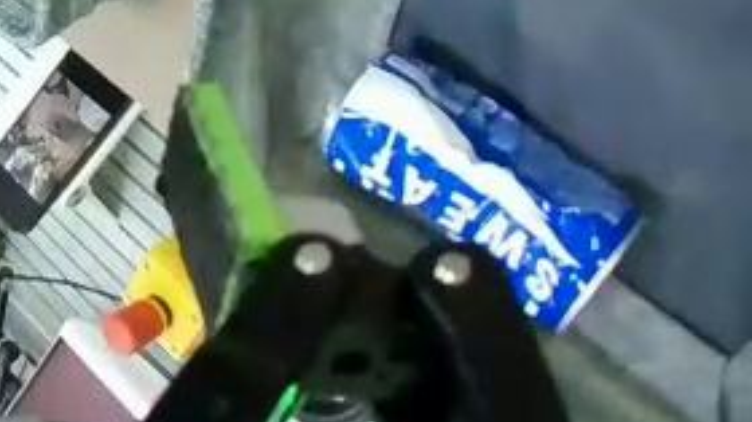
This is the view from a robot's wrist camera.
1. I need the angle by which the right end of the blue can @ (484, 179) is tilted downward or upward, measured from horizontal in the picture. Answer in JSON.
{"direction": "down", "degrees": 34}
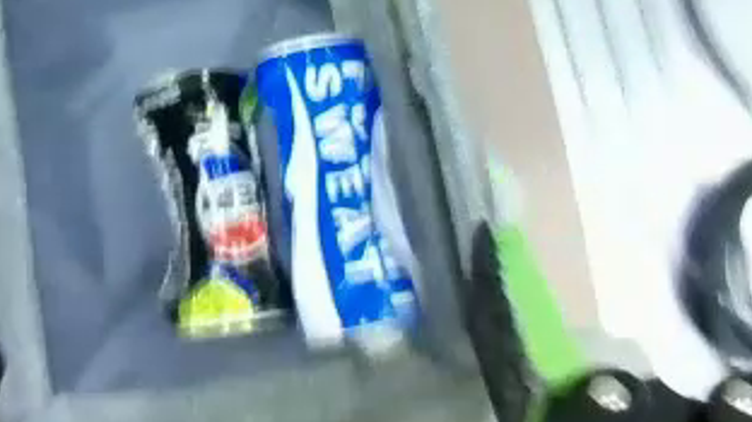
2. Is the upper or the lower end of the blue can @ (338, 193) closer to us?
lower
